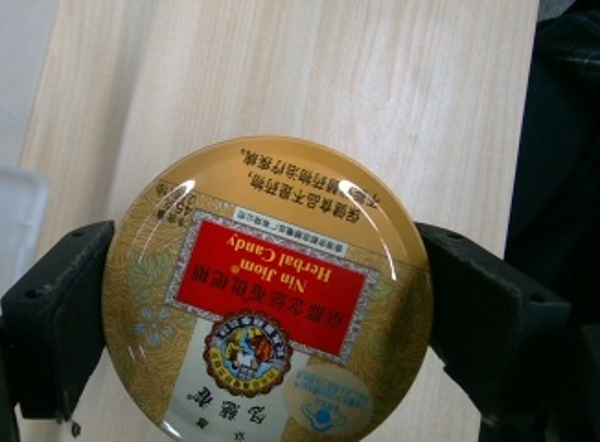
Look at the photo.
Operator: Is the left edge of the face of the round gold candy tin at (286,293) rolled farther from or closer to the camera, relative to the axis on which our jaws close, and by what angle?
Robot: Farther by 1°.
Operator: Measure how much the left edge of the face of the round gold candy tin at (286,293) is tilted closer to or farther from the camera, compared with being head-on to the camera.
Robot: Closer by 7°.
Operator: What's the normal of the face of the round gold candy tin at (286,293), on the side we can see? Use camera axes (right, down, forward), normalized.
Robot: (0.16, -0.01, -0.99)
